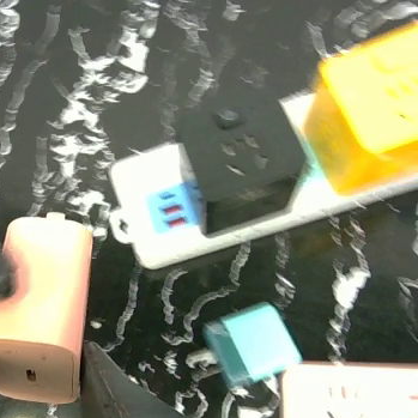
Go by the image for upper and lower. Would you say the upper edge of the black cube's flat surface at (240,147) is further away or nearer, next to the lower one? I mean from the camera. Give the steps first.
Normal (right, down, forward): (0.02, -0.39, -0.92)
Result: Further away.
